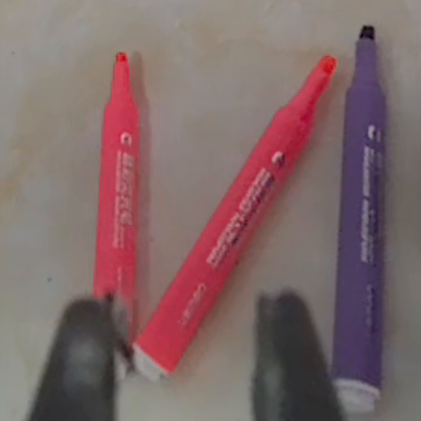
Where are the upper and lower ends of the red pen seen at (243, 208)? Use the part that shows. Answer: (333, 57) and (145, 372)
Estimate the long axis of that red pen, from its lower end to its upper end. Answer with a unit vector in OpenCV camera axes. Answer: (0.57, -0.82, 0.06)
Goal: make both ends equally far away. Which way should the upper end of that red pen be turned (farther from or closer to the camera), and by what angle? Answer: Turn it closer to the camera by 5°
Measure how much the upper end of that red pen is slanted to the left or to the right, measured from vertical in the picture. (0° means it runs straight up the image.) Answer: To the right by 31°
